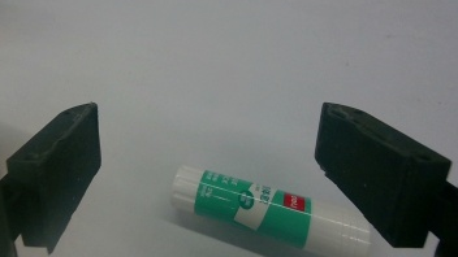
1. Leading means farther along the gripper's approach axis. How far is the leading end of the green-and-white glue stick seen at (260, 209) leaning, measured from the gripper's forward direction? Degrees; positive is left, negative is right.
71
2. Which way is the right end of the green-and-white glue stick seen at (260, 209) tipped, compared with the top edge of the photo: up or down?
Down.
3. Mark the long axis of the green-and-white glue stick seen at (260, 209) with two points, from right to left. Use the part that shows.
(368, 241) and (173, 183)
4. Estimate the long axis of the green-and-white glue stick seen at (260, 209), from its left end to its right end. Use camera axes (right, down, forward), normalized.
[0.97, 0.22, -0.10]
